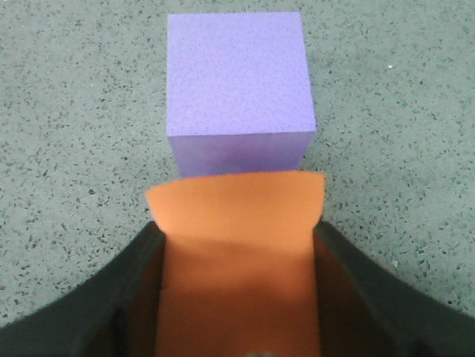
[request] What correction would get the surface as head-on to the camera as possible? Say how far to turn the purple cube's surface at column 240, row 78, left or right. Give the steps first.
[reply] Normal (right, down, forward): [0.01, -0.32, -0.95]
Result: turn it left by 1 degree
